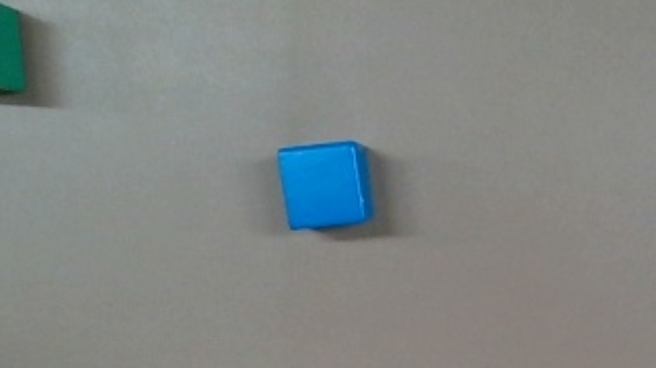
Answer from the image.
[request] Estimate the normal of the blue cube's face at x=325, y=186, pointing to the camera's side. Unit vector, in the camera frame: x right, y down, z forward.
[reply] [-0.17, 0.12, -0.98]
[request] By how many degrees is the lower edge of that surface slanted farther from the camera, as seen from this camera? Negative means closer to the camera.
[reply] 7
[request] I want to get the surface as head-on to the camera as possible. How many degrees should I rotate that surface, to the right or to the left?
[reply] turn it right by 10 degrees
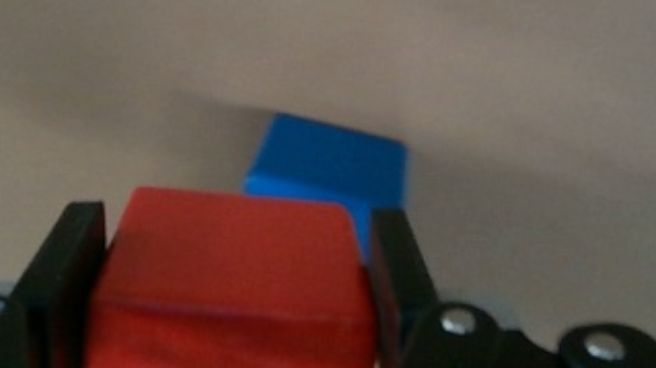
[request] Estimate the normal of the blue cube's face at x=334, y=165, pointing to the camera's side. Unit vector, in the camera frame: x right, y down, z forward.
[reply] [0.21, -0.84, -0.50]
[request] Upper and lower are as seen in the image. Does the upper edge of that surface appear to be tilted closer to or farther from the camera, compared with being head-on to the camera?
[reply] farther
